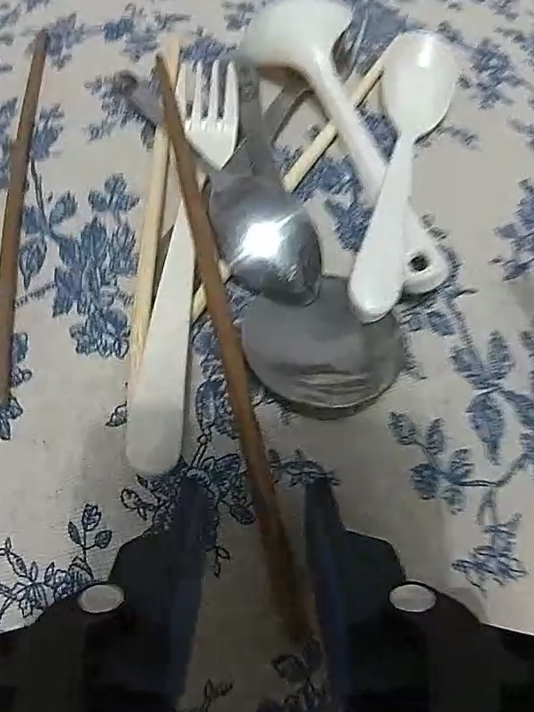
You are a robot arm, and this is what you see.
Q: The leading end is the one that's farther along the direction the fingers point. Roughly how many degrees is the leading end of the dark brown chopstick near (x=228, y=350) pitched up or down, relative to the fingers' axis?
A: 51 degrees up
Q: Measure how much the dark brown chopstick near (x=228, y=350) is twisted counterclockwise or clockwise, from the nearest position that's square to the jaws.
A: 17 degrees counterclockwise
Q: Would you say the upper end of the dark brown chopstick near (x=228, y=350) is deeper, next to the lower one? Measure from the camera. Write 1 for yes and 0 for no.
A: 1
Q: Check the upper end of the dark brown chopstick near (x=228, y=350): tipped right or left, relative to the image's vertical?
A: left
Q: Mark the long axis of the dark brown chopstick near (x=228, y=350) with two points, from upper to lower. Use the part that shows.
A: (x=160, y=57) and (x=301, y=642)
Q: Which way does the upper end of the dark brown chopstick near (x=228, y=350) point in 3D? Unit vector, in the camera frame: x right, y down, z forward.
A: [-0.24, -0.89, 0.39]
